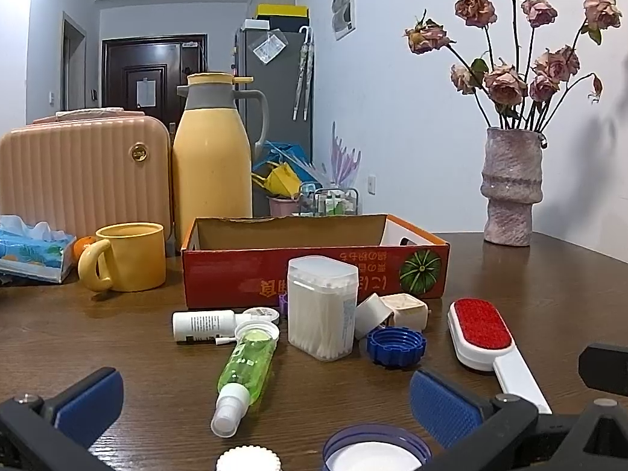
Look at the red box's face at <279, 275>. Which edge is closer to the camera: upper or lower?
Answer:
The upper edge
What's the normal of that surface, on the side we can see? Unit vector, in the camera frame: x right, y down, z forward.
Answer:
[0.19, 0.26, -0.95]
